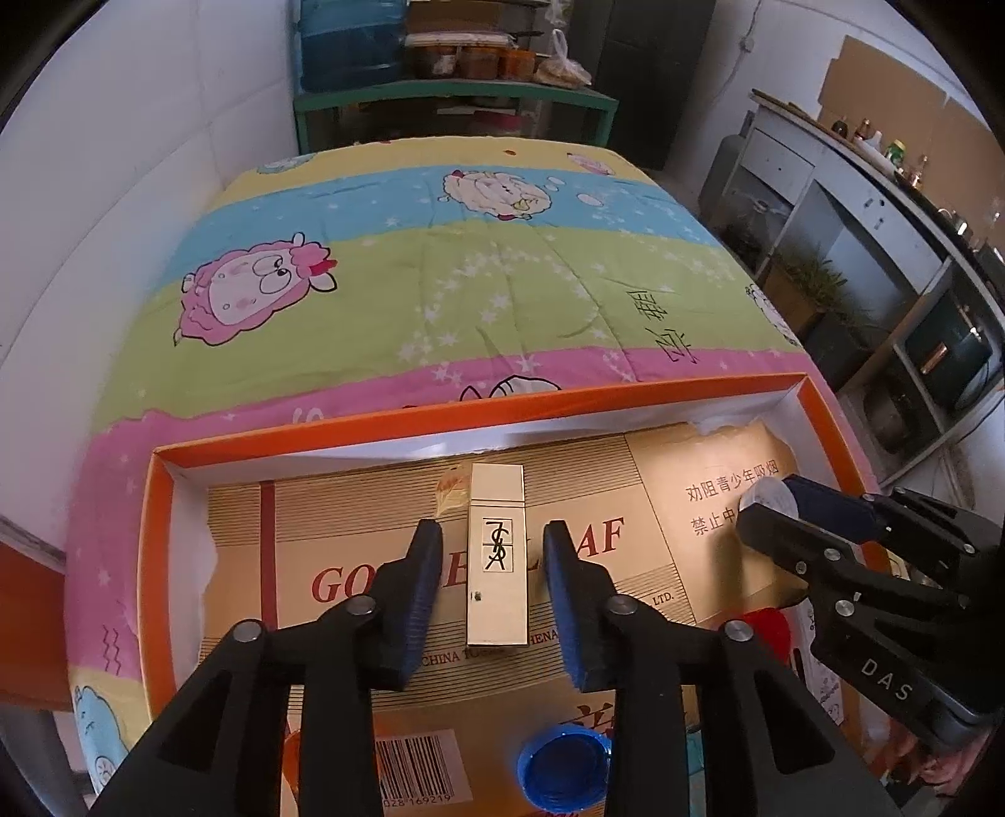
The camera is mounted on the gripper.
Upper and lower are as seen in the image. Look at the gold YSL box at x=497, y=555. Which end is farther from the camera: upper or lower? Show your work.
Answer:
Ends: upper x=495, y=463; lower x=499, y=646
Axis, lower to upper (right, down, forward): (-0.03, -0.82, 0.57)
Result: the upper end
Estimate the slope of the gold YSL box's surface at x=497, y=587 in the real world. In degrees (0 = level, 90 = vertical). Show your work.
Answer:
Normal (right, down, forward): (0.07, -0.55, -0.83)
Up: (0.12, -0.58, -0.81)
Result: 4°
